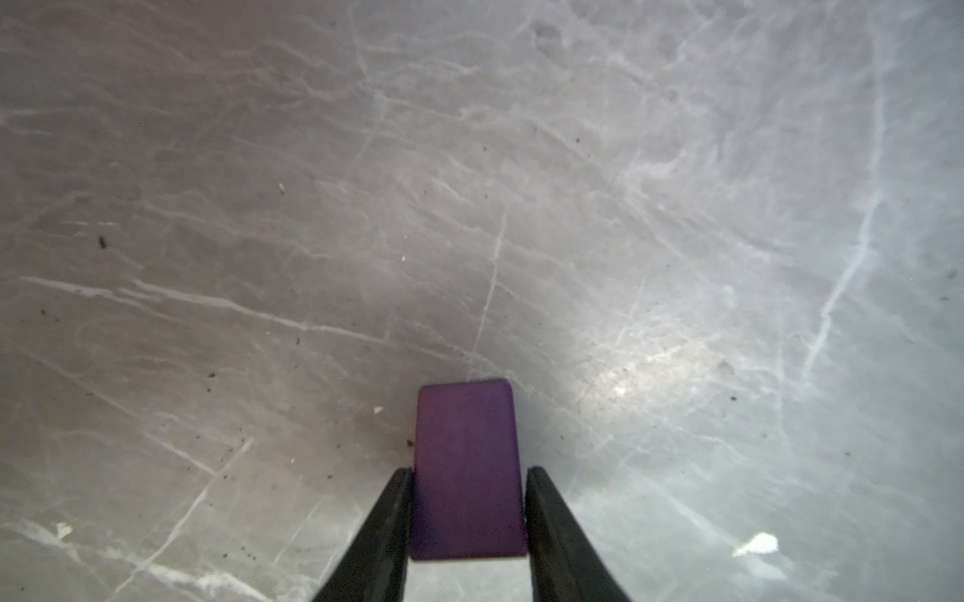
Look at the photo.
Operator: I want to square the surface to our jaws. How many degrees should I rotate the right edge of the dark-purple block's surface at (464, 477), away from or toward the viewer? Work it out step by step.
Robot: Normal (right, down, forward): (-0.08, -0.53, -0.84)
Line between the fingertips: (1.00, 0.00, 0.05)
Result: Turn it away from the viewer by 7 degrees.
